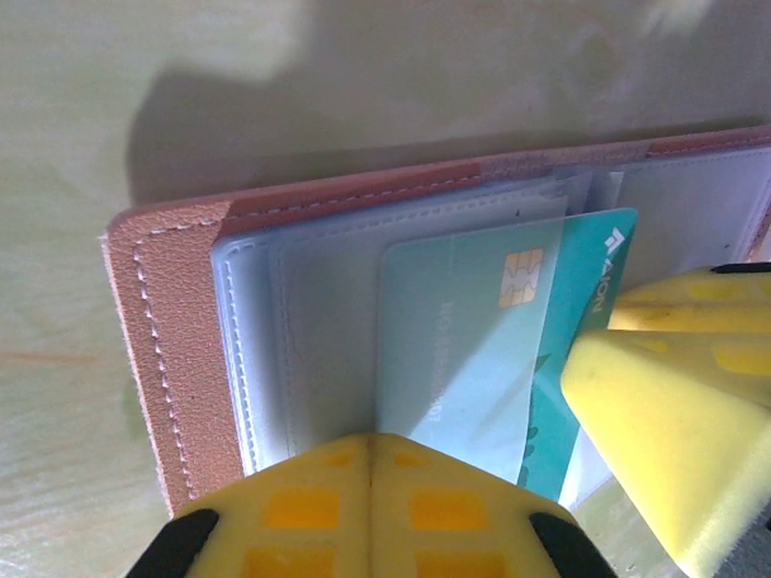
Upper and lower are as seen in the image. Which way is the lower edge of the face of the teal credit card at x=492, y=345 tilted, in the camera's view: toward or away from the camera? Away from the camera.
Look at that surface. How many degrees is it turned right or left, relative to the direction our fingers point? Right by 22 degrees.
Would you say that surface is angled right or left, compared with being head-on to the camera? Right.
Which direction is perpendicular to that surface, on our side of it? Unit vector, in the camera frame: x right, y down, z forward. [0.39, 0.44, -0.81]
